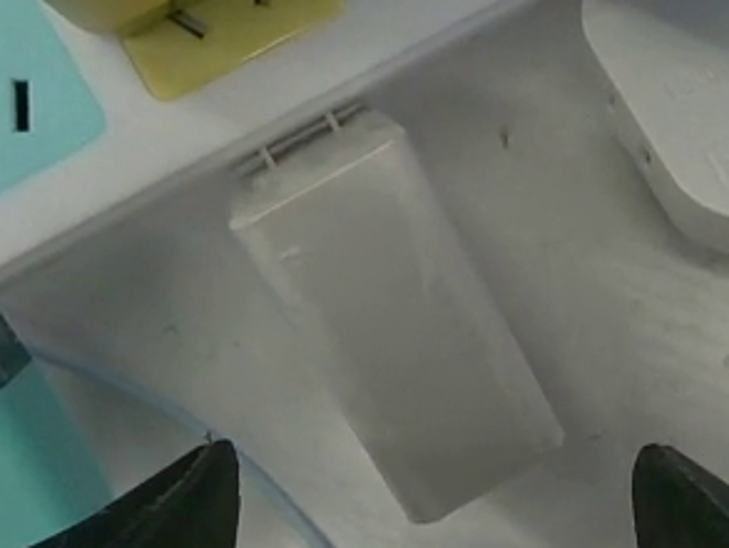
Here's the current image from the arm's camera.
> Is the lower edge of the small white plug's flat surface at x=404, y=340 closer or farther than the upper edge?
Farther
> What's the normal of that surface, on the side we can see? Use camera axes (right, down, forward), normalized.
[-0.01, 0.27, -0.96]
